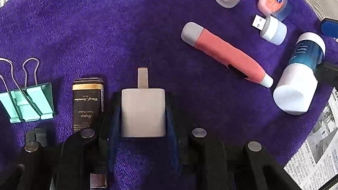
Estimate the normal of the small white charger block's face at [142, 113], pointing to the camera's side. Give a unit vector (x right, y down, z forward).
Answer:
[0.15, -0.15, -0.98]
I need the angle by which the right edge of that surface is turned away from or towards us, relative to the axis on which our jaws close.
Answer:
0 deg
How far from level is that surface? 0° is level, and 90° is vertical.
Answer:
4 deg
